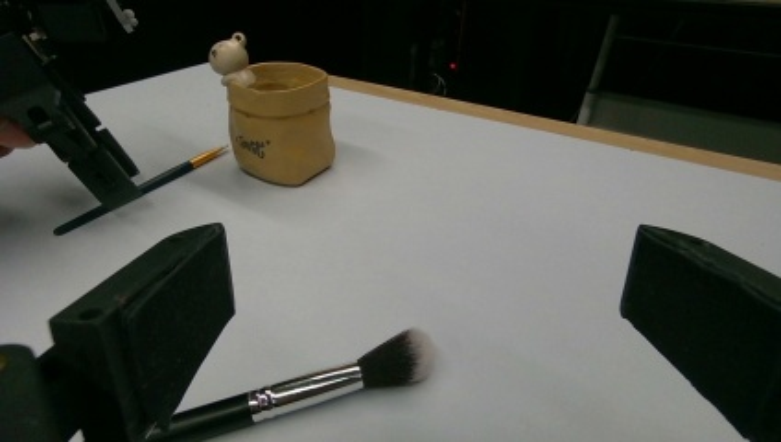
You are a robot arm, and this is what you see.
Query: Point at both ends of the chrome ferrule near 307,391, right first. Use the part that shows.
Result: 361,374 and 249,409
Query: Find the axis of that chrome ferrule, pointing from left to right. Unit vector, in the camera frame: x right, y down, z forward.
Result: [0.95, -0.22, 0.23]
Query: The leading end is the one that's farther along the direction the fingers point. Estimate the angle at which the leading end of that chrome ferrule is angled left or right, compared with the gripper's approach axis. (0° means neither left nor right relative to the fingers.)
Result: right by 74°
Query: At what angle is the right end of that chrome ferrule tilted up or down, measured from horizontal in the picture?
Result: up by 17°
